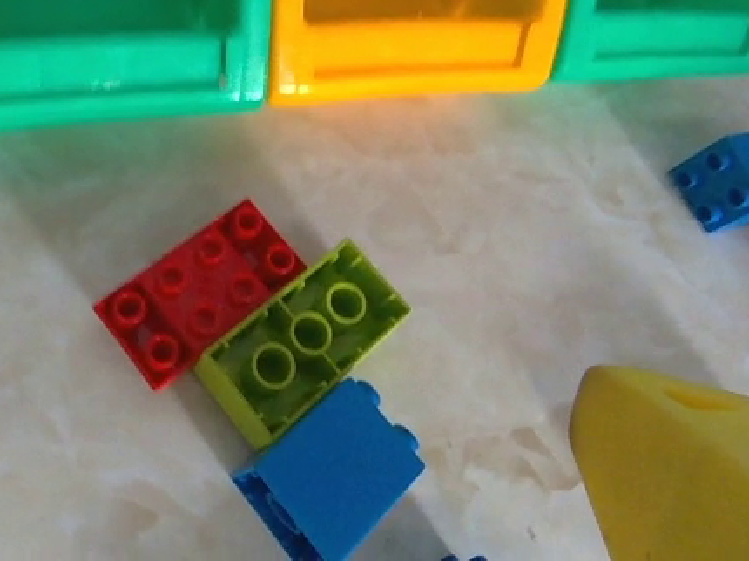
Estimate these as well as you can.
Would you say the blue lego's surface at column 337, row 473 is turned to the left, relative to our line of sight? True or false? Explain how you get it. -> Normal (right, down, forward): (0.34, -0.36, -0.87)
Result: False.
